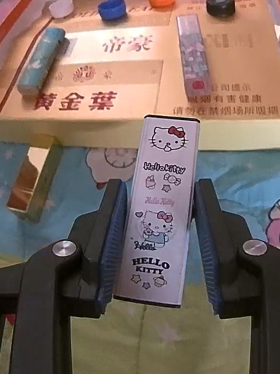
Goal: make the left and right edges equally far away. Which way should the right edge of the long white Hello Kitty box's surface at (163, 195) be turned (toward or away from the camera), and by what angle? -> turn it away from the camera by 1°
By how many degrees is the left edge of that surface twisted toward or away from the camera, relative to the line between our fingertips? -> away from the camera by 1°
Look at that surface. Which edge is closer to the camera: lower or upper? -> the lower edge
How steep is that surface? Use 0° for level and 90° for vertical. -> 12°
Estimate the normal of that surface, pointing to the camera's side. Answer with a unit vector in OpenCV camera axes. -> x=-0.08, y=-0.30, z=-0.95
